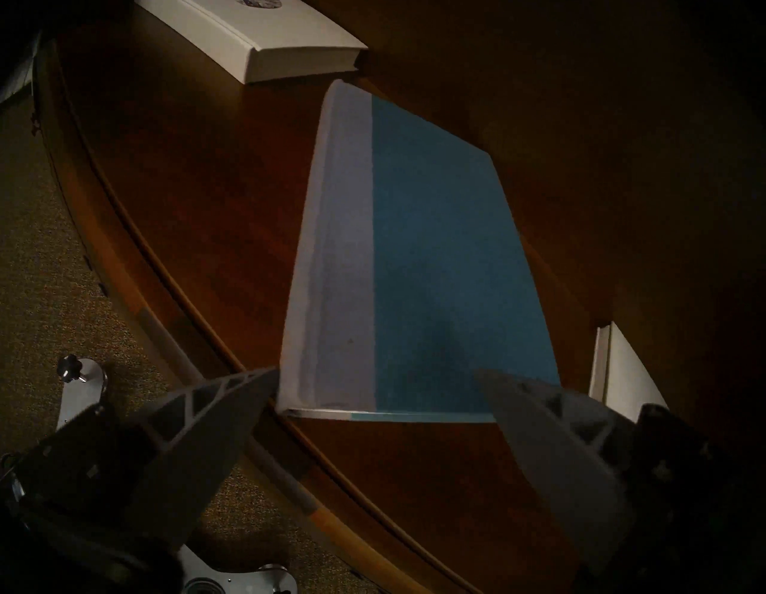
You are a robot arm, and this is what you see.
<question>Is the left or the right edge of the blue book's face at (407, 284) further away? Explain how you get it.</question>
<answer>Normal (right, down, forward): [0.44, -0.44, -0.78]
Result: the right edge</answer>
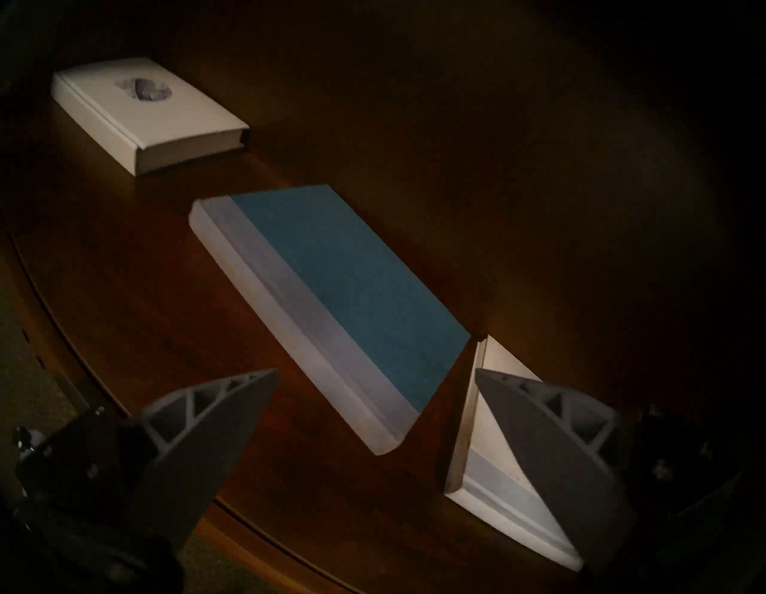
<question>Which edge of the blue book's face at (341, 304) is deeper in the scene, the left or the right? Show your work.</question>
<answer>Normal (right, down, forward): [0.52, -0.59, -0.63]
Result: the right edge</answer>
